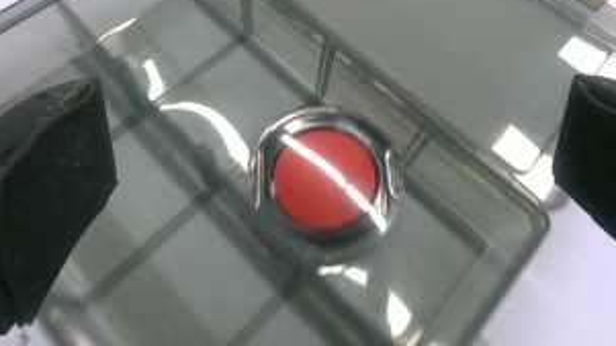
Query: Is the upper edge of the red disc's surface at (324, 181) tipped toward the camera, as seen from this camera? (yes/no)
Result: no
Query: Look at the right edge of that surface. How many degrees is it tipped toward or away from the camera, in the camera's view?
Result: away from the camera by 4 degrees
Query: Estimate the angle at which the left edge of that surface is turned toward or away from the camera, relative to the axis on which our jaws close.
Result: toward the camera by 1 degree
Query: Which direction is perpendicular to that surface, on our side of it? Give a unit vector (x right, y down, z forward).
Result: (0.04, -0.34, -0.94)
